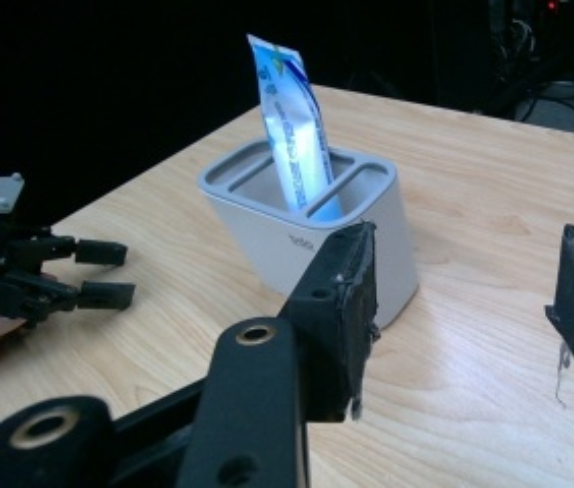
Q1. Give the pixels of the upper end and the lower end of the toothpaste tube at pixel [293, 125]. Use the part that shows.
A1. [272, 33] and [312, 208]

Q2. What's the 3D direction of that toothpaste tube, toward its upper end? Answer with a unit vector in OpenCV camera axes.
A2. [-0.23, -0.97, -0.12]

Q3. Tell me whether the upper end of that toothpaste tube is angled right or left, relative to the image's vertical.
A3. Left.

